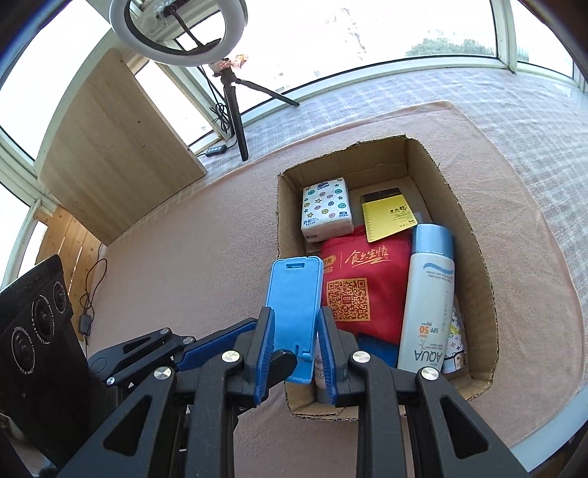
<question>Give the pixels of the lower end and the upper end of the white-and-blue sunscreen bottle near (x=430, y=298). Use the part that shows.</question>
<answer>(x=419, y=373) and (x=430, y=223)</answer>
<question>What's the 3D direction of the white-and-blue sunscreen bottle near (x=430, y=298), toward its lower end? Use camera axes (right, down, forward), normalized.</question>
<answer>x=-0.19, y=0.92, z=-0.35</answer>
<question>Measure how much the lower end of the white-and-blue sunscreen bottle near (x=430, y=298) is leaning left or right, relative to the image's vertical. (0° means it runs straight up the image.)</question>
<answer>4 degrees left.</answer>
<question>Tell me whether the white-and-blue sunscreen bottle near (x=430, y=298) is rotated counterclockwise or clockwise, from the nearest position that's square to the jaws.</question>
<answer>Clockwise.</answer>
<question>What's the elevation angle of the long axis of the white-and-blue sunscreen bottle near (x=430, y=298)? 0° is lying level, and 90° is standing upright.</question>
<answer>4 degrees.</answer>
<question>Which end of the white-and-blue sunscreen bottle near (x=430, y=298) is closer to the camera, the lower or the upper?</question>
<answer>The lower end.</answer>
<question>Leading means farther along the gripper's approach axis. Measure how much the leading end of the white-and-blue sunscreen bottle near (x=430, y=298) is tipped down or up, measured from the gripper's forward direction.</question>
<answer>58 degrees up.</answer>
